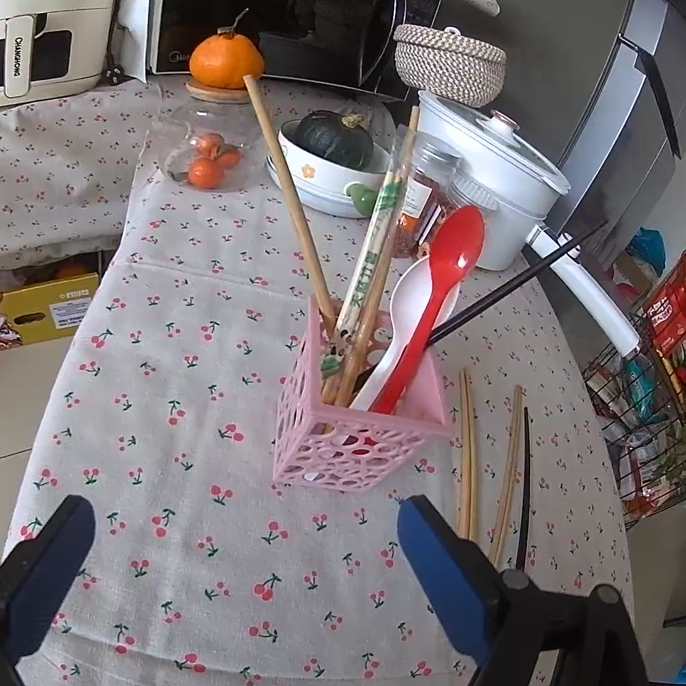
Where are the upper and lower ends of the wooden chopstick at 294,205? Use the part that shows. 245,75 and 334,340
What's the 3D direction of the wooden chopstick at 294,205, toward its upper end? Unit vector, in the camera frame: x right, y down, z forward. [-0.18, -0.77, -0.62]
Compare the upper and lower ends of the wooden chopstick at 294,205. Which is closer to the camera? the upper end
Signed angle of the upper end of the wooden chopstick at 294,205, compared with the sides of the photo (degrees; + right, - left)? -18
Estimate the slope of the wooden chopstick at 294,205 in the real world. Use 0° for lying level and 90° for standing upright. 58°
